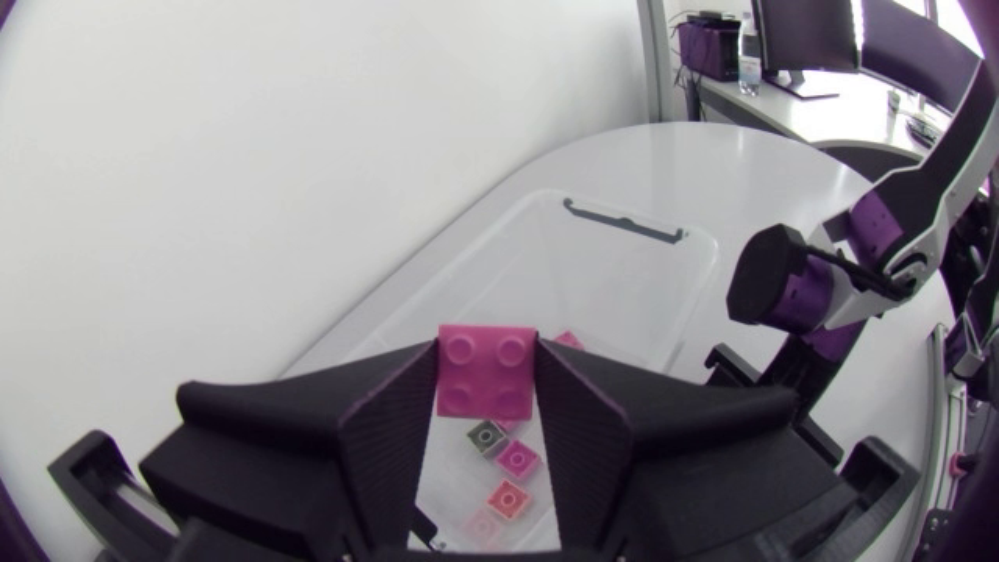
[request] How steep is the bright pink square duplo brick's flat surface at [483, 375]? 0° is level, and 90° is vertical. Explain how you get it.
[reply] Normal (right, down, forward): x=-0.01, y=0.04, z=-1.00
Up: x=-0.23, y=-0.69, z=-0.69
Result: 49°
